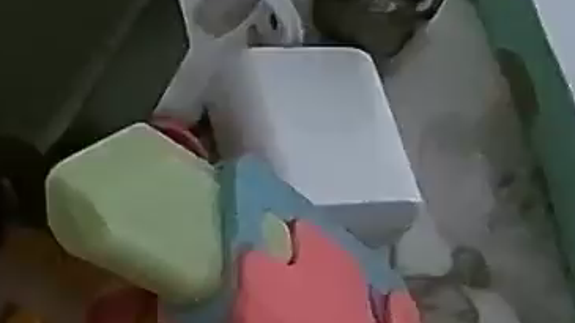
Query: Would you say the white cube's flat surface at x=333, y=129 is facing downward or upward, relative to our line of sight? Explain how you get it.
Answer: Normal (right, down, forward): [0.34, -0.52, -0.79]
Result: up
